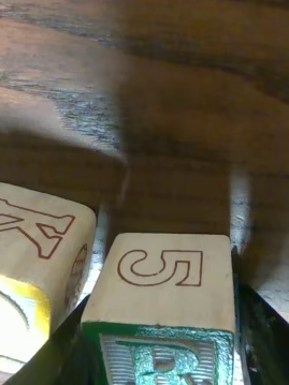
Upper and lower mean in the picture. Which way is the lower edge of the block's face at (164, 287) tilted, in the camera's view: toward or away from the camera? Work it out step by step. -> Normal (right, down, forward): x=-0.04, y=-0.85, z=-0.53
Result: Toward
